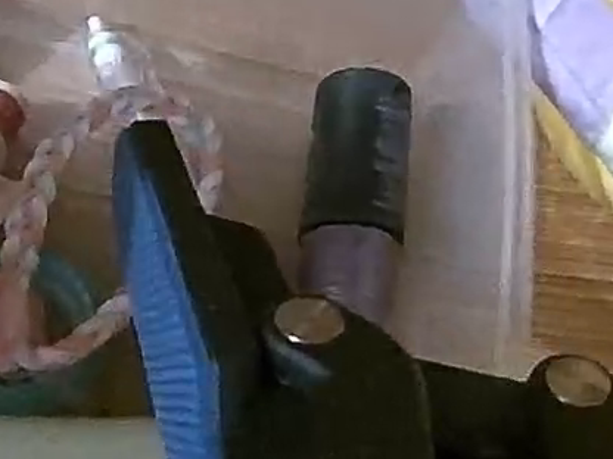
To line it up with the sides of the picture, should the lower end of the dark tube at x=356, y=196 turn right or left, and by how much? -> turn it right by 5°
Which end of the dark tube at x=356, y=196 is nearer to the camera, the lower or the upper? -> lower
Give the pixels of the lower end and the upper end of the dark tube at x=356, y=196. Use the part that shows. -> x=341, y=325 and x=365, y=67
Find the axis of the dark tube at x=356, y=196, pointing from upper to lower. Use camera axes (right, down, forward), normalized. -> x=-0.09, y=0.91, z=-0.41
